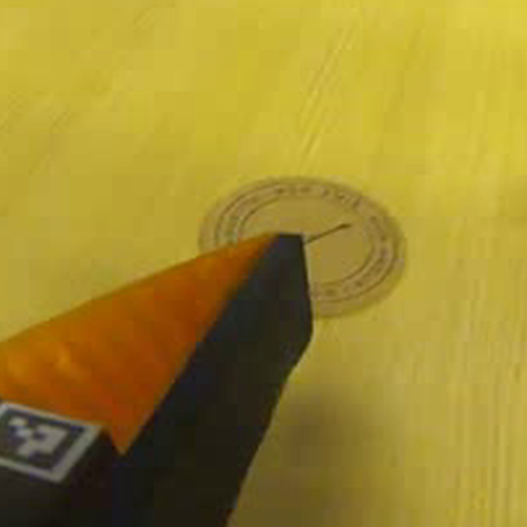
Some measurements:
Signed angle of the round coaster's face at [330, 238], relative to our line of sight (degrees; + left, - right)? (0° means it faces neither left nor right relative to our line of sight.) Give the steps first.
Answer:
Normal (right, down, forward): [0.01, -0.58, -0.82]
Result: -4
